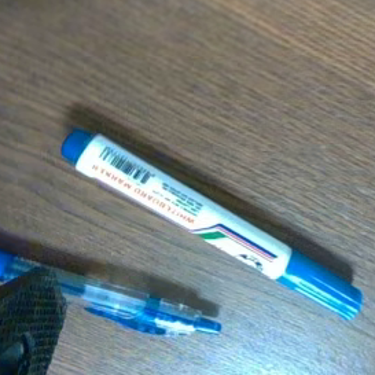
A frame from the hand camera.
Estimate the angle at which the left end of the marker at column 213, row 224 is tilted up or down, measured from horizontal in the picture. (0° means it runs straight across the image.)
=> up by 30 degrees
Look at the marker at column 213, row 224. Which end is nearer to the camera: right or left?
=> the left end
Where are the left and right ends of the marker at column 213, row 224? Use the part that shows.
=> column 66, row 138 and column 359, row 308
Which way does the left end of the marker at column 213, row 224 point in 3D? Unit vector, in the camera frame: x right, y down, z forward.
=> (-0.85, -0.51, -0.07)
